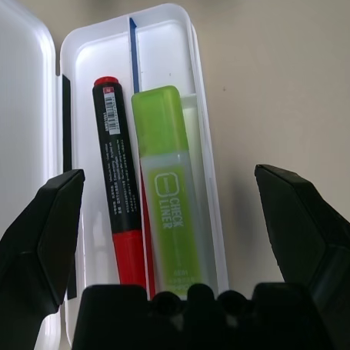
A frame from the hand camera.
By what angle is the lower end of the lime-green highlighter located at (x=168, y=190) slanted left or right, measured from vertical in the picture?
right by 9°
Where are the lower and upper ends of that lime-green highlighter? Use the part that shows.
(x=185, y=296) and (x=152, y=88)
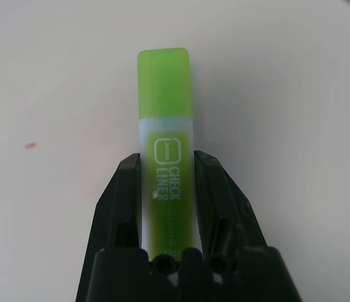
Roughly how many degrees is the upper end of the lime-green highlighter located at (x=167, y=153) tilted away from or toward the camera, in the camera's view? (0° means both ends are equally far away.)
away by 6°
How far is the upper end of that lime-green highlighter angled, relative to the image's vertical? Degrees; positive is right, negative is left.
-2
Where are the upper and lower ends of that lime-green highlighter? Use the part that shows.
(x=163, y=48) and (x=172, y=258)
